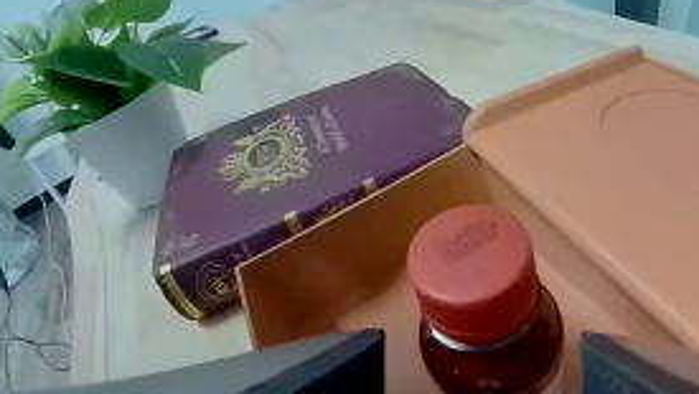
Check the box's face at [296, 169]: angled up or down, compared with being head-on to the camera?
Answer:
up
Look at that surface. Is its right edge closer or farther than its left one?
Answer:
closer
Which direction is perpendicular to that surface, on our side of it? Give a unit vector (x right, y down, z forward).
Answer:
x=-0.29, y=-0.73, z=-0.62
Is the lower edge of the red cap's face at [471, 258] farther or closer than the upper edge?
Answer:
closer
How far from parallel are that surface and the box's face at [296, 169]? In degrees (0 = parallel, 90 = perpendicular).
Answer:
4°
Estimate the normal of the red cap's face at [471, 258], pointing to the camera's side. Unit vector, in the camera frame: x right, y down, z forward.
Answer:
x=-0.32, y=-0.68, z=-0.66
